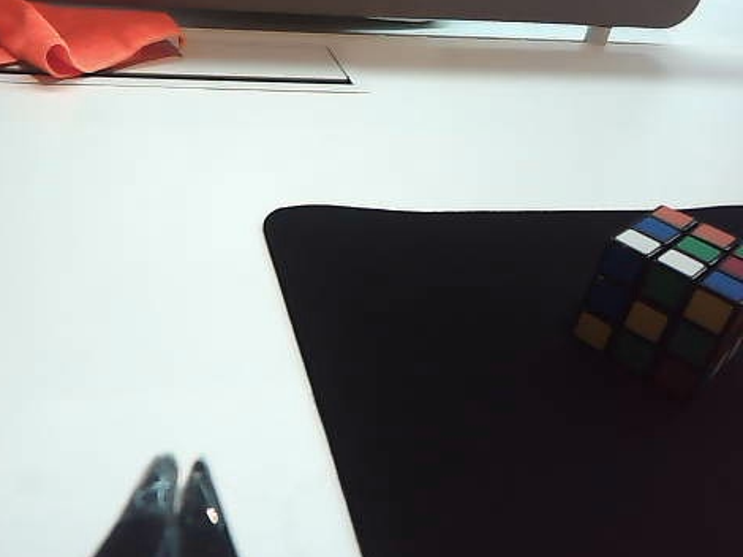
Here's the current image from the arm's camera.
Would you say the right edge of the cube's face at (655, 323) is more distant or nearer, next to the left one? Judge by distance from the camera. Nearer.
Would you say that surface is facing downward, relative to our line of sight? Yes.
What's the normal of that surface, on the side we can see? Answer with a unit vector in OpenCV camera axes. (-0.64, 0.35, -0.68)
